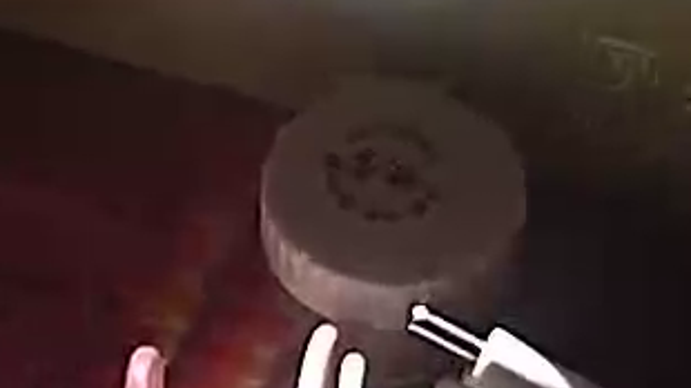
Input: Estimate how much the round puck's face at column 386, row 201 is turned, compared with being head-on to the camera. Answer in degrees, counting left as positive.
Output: 0
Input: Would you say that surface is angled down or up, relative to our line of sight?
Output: up
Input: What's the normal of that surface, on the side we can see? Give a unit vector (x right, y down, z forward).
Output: [-0.02, -0.60, -0.80]
